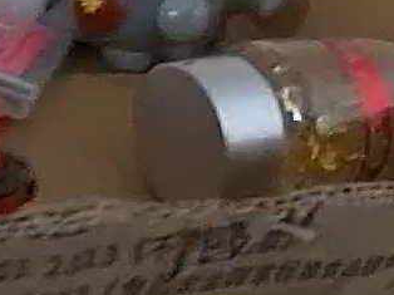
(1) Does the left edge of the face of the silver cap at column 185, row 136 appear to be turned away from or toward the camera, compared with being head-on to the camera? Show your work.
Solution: Normal (right, down, forward): [-0.76, 0.17, -0.63]
Result: away
